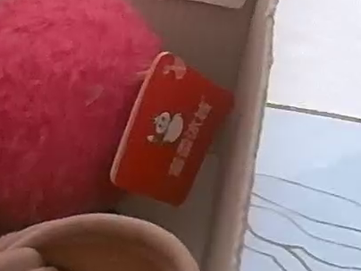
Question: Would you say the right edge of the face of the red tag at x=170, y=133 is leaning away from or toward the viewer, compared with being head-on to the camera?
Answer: away

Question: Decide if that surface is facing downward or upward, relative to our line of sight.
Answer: down

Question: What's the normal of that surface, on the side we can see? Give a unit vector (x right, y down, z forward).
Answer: x=0.71, y=0.30, z=-0.64

